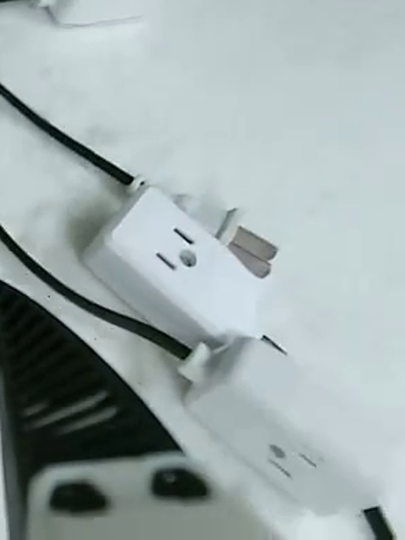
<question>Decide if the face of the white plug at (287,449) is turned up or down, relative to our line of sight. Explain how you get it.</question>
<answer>Normal (right, down, forward): [-0.36, 0.57, -0.74]
Result: Down</answer>
